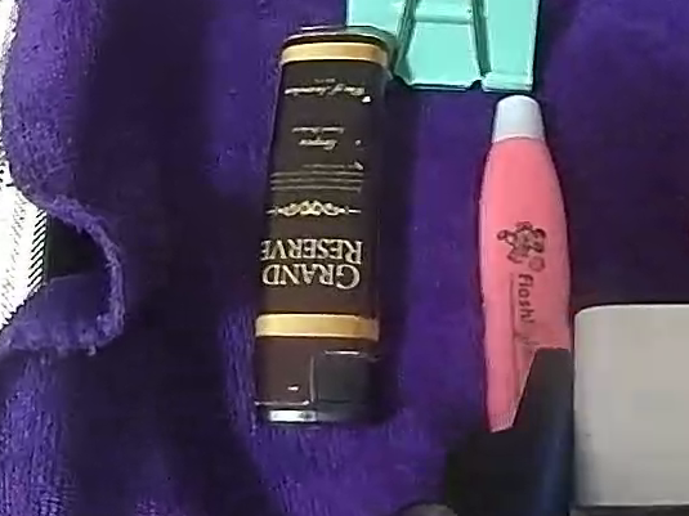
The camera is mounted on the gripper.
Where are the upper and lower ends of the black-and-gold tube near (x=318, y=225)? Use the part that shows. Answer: (x=345, y=26) and (x=307, y=425)
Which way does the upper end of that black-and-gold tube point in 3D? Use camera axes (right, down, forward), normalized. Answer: (0.08, -0.95, 0.31)
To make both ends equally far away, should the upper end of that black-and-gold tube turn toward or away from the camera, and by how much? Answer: Turn it toward the camera by 21 deg.
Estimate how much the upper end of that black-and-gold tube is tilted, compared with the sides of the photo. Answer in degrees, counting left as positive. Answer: -5
